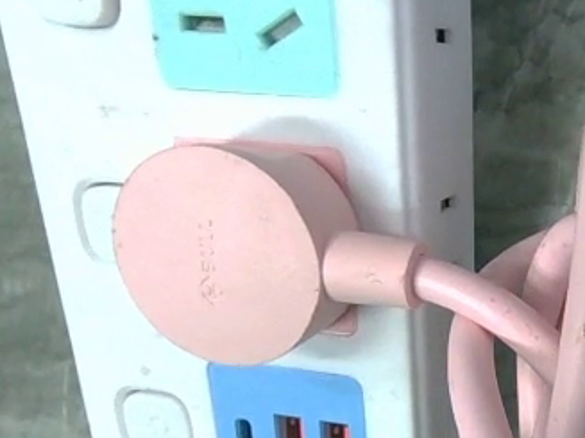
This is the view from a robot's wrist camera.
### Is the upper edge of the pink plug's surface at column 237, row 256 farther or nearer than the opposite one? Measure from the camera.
Nearer.

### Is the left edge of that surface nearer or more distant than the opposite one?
More distant.

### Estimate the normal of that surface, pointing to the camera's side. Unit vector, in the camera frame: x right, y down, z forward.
x=-0.51, y=0.13, z=-0.85

